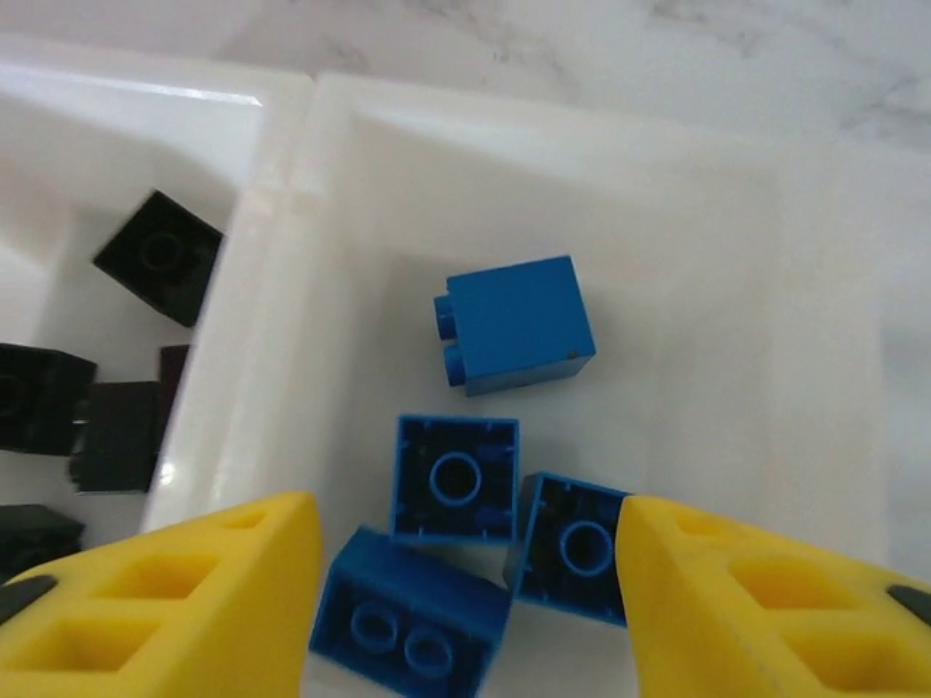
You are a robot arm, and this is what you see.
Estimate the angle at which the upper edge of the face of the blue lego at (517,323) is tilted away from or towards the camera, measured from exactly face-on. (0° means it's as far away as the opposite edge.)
away from the camera by 18 deg
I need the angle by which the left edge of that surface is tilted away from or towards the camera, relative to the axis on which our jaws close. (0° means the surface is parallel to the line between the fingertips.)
0 deg
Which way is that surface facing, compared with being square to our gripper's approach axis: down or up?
up
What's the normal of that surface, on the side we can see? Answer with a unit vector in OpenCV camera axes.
x=-0.01, y=-0.26, z=-0.97
